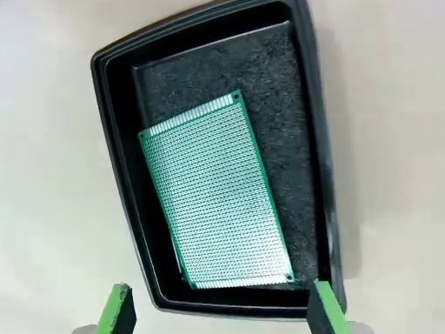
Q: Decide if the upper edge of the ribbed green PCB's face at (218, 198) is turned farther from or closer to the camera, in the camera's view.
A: Closer
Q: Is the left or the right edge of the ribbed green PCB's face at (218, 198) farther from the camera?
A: Left
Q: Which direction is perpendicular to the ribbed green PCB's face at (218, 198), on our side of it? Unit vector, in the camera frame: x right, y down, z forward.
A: x=-0.37, y=0.19, z=-0.91
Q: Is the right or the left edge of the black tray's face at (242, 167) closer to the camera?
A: Right
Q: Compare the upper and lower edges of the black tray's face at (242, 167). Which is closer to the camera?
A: Upper
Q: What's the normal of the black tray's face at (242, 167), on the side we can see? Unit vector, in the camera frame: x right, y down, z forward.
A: x=-0.37, y=0.17, z=-0.91
